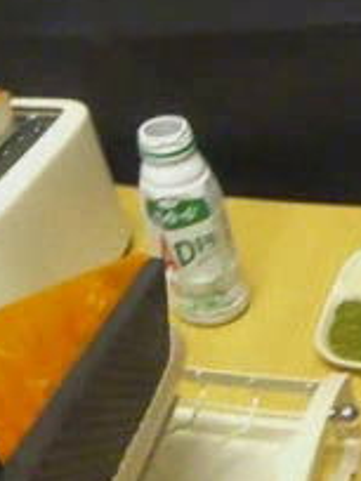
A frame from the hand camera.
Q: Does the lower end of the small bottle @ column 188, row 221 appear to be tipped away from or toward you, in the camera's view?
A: Away
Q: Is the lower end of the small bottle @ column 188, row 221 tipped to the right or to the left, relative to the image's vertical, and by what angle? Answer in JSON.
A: {"direction": "right", "degrees": 17}
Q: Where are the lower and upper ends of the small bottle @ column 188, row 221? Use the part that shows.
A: column 221, row 323 and column 159, row 117
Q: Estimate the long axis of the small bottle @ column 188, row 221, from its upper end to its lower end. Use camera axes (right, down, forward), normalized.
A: (0.21, 0.82, 0.53)
